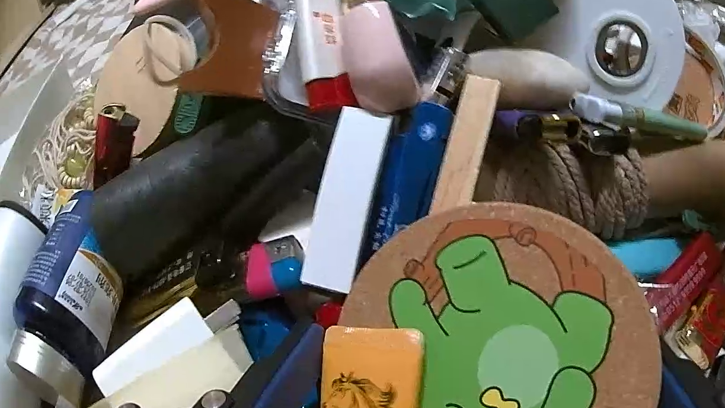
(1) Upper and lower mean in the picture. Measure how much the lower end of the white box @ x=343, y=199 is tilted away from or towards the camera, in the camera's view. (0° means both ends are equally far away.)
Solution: Towards by 13°
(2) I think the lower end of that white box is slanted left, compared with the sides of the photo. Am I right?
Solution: Yes
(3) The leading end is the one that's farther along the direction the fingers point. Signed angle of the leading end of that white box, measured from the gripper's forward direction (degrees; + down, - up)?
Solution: -62
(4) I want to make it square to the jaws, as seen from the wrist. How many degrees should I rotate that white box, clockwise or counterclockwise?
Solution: Turn it counterclockwise by 8°
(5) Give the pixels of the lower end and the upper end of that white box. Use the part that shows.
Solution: x=326, y=291 and x=366, y=109
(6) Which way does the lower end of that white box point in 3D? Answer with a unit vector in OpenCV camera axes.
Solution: [-0.20, 0.96, -0.22]
